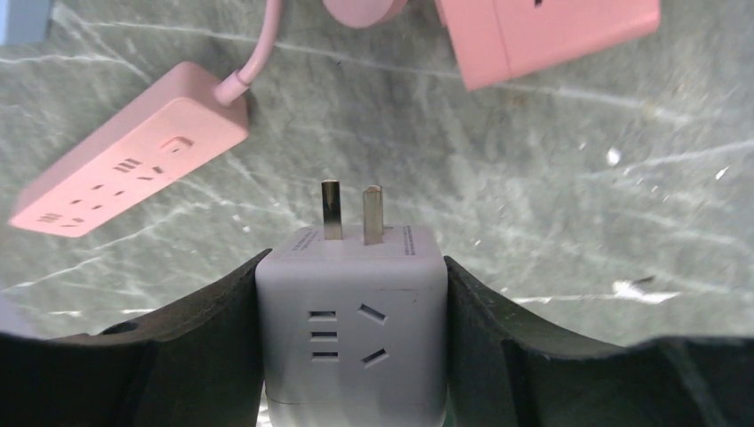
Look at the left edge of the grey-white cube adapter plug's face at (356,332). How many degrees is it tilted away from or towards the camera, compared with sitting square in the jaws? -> Away from the camera by 4°.
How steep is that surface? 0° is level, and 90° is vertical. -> 22°.
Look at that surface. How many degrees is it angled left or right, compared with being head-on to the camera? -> Left by 7°.
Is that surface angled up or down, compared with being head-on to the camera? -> Down.
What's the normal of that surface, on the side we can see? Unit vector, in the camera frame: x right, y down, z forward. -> x=-0.06, y=0.16, z=-0.99
